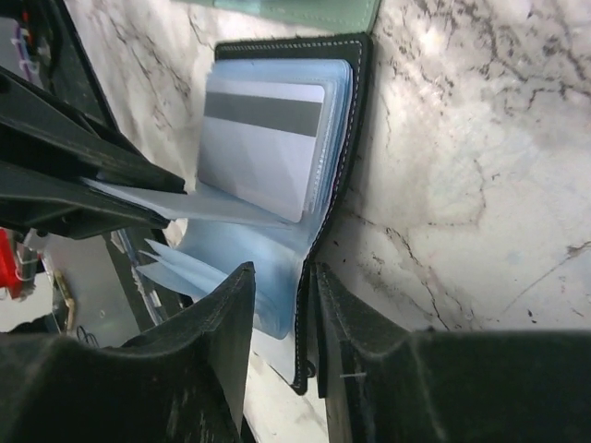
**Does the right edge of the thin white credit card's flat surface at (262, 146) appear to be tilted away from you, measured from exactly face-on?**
No

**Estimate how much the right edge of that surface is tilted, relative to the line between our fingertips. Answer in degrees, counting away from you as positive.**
-43

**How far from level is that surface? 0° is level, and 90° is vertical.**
6°

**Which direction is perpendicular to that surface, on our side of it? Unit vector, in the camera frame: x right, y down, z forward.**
x=-0.69, y=0.11, z=-0.72

